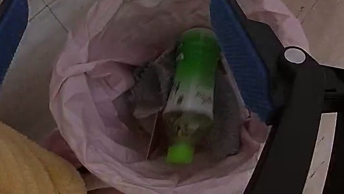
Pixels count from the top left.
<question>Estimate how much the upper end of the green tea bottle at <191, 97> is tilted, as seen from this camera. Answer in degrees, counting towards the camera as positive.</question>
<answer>-6</answer>
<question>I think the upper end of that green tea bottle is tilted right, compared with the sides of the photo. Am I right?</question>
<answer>Yes.</answer>
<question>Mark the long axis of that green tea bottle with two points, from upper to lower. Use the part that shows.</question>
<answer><202, 28> and <177, 164></answer>
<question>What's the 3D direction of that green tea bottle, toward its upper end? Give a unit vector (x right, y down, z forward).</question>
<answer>(0.17, -0.98, 0.09)</answer>
